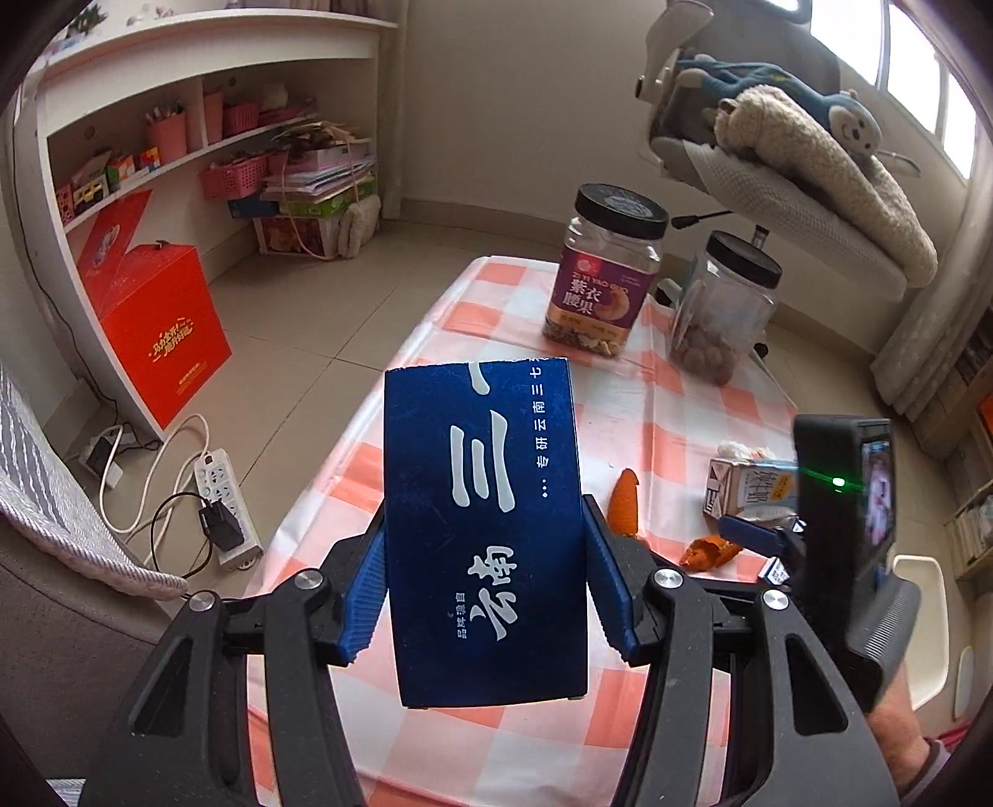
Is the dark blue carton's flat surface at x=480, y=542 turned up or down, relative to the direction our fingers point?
up
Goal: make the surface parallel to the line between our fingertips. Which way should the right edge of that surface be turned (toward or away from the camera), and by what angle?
0°
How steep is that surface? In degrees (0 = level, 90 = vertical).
26°
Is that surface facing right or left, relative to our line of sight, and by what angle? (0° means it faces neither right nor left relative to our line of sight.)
0°
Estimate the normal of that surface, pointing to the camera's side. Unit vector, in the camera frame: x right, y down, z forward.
[0.04, -0.27, -0.96]
